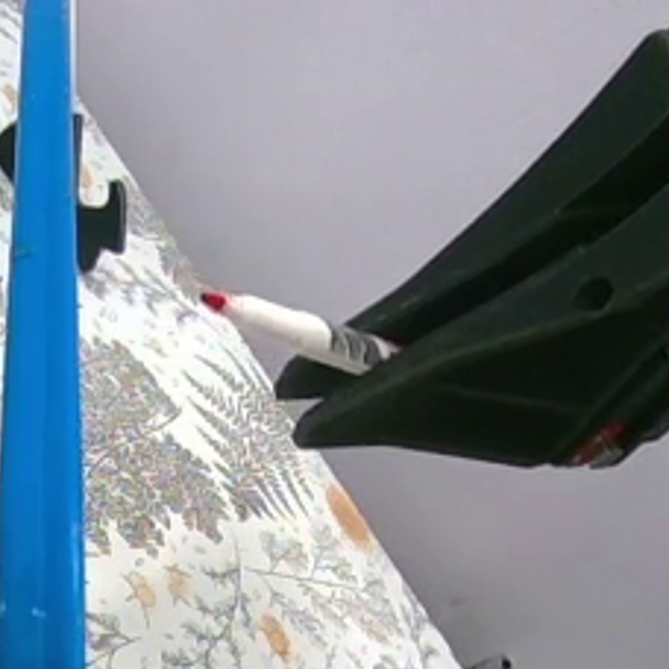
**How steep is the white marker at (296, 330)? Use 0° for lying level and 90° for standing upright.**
10°.

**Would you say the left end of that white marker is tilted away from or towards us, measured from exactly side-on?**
Towards us.

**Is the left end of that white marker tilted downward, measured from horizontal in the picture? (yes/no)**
No.

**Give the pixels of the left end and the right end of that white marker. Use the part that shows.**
(201, 294) and (392, 365)

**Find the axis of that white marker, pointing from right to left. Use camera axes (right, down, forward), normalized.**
[-0.61, -0.24, -0.76]

